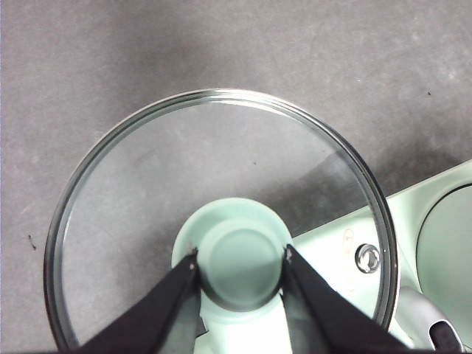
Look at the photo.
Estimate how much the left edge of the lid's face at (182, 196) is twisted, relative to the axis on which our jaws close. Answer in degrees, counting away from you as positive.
-5
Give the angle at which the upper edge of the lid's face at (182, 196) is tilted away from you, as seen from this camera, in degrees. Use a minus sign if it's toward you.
6
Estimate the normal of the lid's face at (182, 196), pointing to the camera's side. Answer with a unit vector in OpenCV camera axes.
[0.07, -0.17, -0.98]
